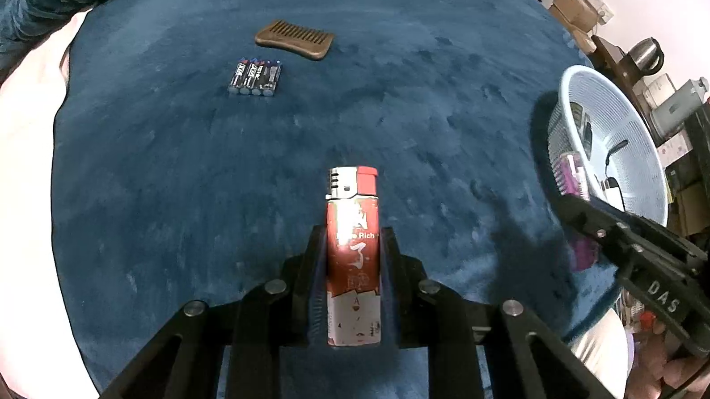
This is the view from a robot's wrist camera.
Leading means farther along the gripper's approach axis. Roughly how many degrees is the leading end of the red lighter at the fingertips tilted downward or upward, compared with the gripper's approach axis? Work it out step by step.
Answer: Ends: upper (353, 166); lower (354, 346)
Axis, lower to upper (right, down, forward): (0.00, -0.99, 0.16)
Fingers: (-0.01, -0.38, 0.93)
Result: Up by 59°.
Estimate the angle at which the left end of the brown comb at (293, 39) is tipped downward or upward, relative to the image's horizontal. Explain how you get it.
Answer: Ends: left (256, 30); right (330, 49)
Result: Up by 15°.
